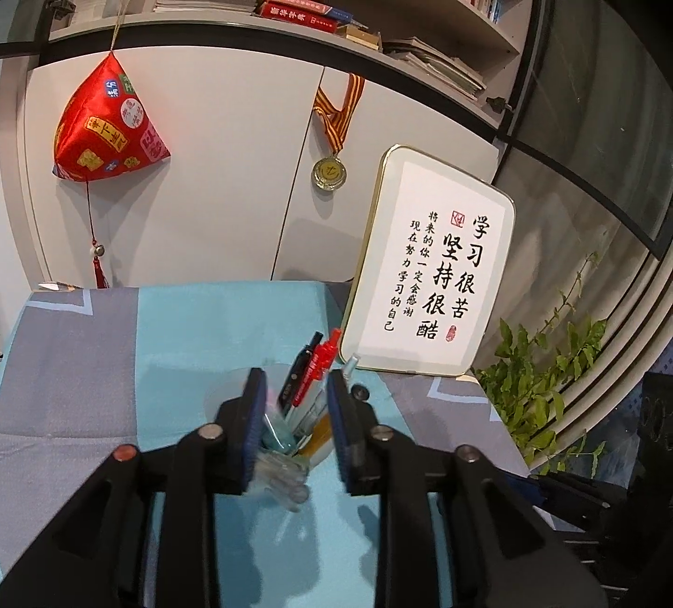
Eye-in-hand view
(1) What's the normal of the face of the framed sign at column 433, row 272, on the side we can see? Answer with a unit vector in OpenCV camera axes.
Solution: (0.21, 0.28, -0.93)
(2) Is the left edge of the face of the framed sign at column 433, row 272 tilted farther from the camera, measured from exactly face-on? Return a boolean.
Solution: false
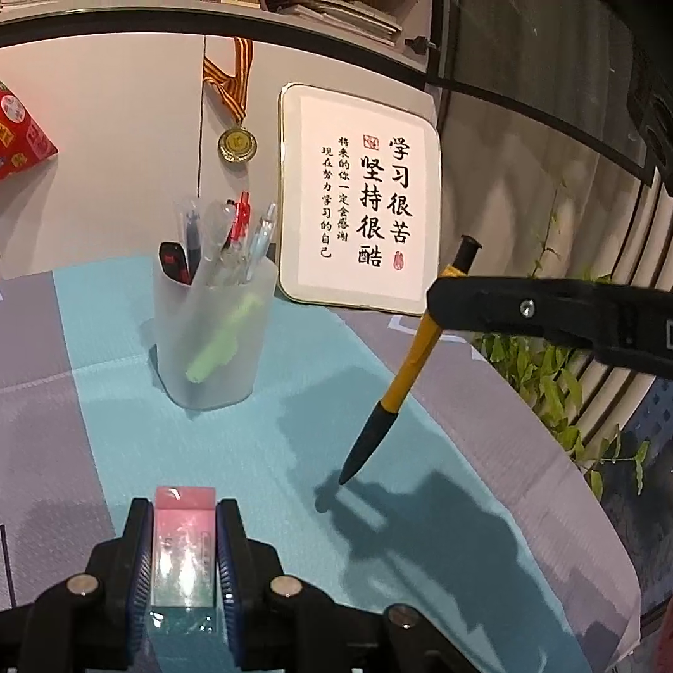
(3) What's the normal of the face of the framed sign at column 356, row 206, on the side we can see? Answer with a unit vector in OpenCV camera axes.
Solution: (0.37, 0.19, -0.91)
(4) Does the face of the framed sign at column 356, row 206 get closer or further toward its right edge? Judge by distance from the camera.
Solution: further
